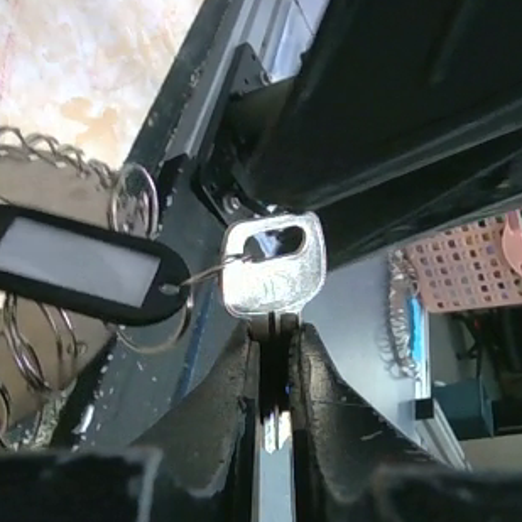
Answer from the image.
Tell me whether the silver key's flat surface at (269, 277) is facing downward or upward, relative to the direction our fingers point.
upward
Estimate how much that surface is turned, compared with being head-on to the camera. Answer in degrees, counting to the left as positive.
-4
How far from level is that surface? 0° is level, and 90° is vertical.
64 deg
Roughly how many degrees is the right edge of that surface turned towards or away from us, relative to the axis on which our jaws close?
6 deg away from us
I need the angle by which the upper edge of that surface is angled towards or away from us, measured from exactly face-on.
8 deg towards us
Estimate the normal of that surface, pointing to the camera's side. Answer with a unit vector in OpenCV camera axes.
(0.06, 0.12, -0.99)
